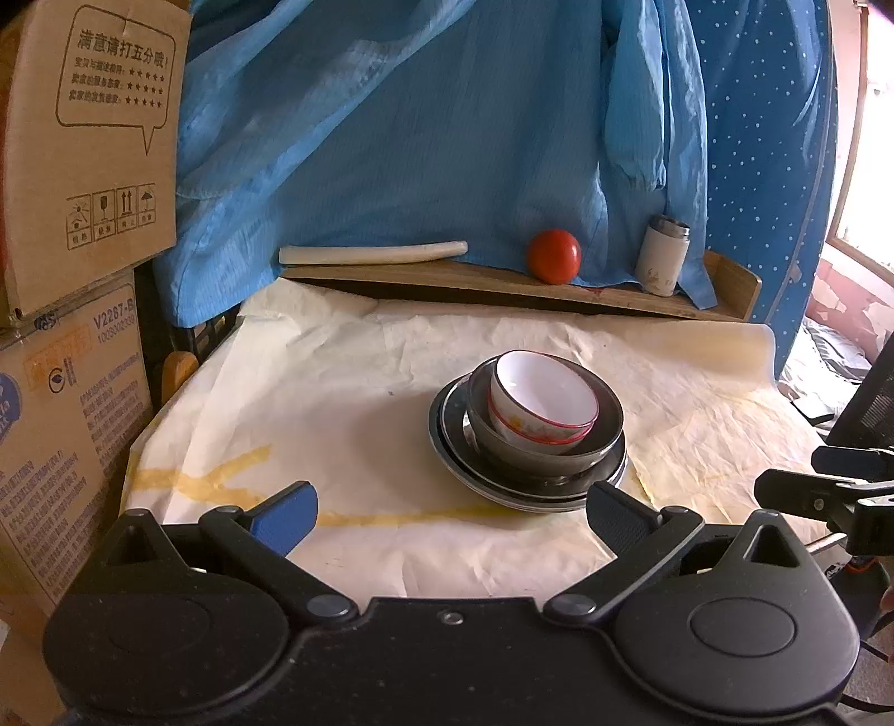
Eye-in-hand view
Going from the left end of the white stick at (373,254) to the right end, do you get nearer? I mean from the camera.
no
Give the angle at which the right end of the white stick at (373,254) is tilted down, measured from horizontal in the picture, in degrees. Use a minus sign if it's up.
-3
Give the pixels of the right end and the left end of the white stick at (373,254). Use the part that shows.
(467,252) and (279,261)
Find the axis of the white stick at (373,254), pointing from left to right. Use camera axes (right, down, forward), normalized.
[0.94, -0.09, 0.32]
